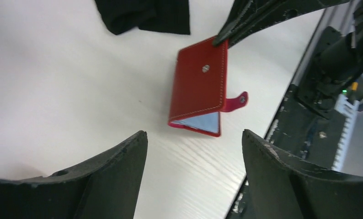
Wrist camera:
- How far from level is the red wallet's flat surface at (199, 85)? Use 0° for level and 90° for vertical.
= 57 deg.
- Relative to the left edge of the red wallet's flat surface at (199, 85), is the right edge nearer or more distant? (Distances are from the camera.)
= Nearer.
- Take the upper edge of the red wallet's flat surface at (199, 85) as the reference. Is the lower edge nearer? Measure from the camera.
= Yes.
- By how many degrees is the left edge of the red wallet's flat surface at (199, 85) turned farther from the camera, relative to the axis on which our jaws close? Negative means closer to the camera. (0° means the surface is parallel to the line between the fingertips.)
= 41
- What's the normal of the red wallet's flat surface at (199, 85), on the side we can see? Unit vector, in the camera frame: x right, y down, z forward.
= x=-0.71, y=-0.39, z=-0.59
